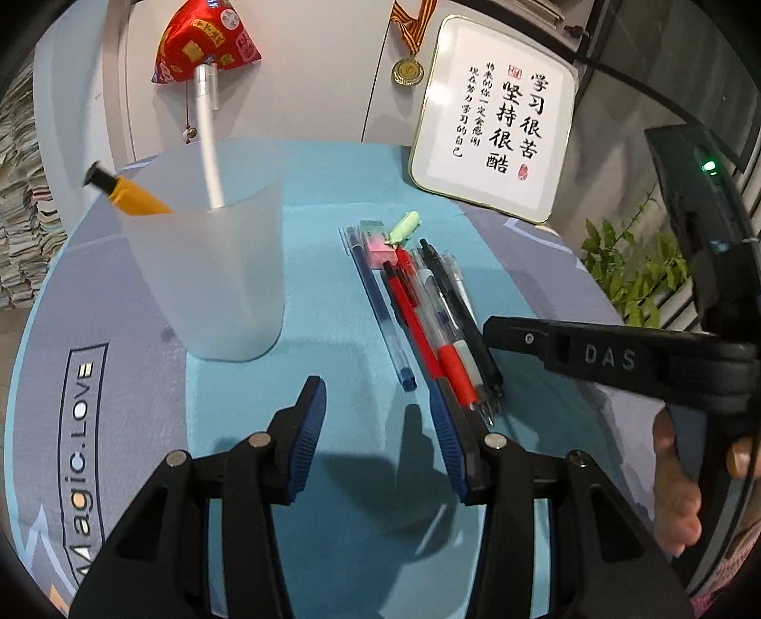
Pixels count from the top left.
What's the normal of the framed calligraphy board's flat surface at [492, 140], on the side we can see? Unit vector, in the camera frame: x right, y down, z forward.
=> [0.05, 0.43, -0.90]
